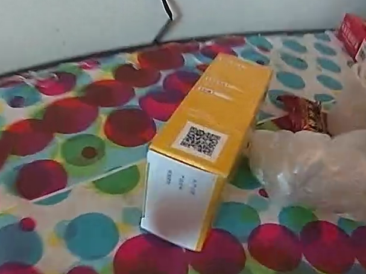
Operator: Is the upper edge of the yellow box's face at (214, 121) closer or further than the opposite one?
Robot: Further
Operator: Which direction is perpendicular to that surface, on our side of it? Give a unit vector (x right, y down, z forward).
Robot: (0.17, -0.72, -0.68)
